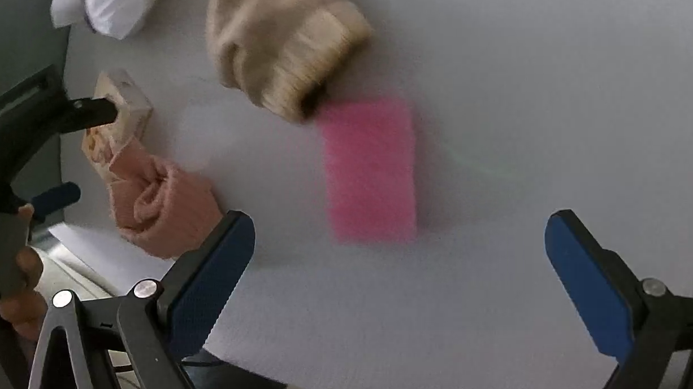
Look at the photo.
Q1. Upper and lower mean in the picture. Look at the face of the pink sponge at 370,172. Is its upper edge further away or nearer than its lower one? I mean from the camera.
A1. nearer

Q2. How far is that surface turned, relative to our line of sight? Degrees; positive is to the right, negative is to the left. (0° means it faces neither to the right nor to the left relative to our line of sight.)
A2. -7

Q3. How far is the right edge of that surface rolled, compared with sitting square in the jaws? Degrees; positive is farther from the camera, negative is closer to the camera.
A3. -2

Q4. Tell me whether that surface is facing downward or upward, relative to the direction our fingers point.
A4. upward

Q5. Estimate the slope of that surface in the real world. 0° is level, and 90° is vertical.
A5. 7 deg

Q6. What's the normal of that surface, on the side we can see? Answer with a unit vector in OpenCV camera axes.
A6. (-0.18, 0.24, -0.95)

